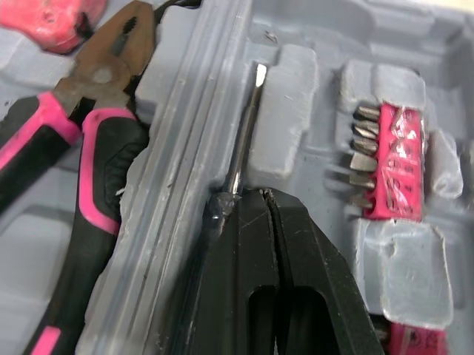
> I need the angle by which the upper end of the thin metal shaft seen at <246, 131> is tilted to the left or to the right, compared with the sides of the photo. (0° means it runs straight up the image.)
to the right by 15°
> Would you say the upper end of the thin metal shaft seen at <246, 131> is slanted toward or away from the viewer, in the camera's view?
away from the viewer
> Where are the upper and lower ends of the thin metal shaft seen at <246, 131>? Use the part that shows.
<263, 64> and <230, 193>
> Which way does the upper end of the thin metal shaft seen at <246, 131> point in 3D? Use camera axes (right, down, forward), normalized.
x=0.23, y=-0.90, z=0.37
